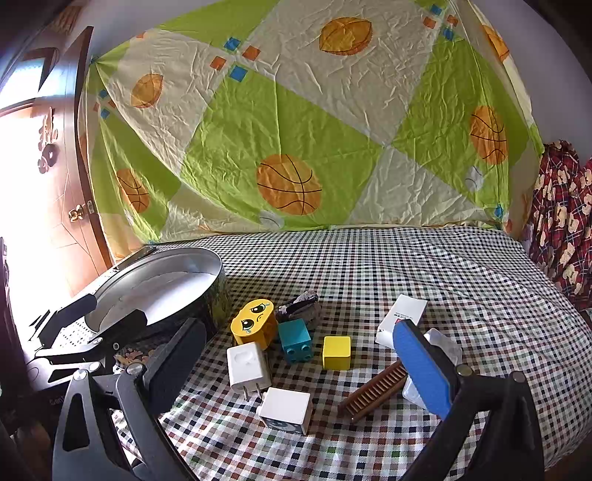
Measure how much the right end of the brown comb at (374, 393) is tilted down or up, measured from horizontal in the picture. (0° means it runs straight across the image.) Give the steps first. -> Ends: right (405, 367); left (341, 416)
Result: up by 38 deg
